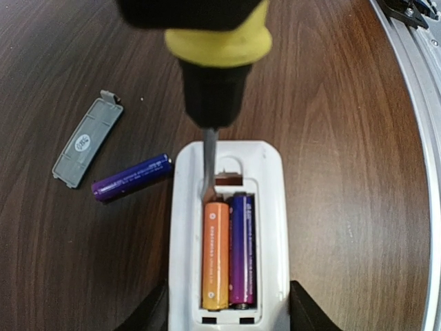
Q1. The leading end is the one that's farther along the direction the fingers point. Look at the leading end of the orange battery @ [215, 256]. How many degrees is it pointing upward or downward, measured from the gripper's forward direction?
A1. Up by 41°

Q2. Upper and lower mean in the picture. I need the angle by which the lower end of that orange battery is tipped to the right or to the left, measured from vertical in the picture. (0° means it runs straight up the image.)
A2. Left by 1°

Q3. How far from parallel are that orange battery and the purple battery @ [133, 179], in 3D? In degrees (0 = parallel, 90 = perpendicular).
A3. 65°

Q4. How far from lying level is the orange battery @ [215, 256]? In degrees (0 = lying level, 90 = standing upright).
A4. 6°

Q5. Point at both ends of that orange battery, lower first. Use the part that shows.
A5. [214, 310] and [216, 202]

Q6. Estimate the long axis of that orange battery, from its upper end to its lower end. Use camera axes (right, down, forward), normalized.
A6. x=-0.02, y=0.90, z=-0.44

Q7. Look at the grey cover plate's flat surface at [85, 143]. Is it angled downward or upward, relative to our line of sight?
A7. Up

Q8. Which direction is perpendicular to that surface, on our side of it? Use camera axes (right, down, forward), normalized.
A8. x=-0.03, y=-0.35, z=-0.94

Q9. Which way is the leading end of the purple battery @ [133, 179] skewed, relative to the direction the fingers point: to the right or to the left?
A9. Right

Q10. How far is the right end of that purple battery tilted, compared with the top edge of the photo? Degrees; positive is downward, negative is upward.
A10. -24

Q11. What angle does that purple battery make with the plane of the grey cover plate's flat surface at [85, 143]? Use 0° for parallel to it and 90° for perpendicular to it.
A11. 1°

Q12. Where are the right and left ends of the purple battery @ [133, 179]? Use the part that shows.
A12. [171, 162] and [94, 196]

